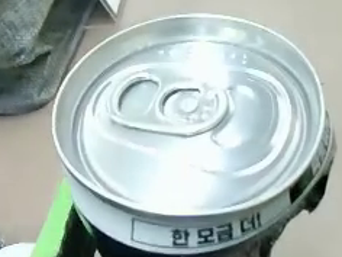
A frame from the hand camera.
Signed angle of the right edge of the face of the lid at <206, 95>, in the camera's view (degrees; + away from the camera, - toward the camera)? -6
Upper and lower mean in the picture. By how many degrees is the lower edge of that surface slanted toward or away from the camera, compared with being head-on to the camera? Toward by 43°
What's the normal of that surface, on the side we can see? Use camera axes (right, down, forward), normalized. x=-0.13, y=-0.63, z=-0.77
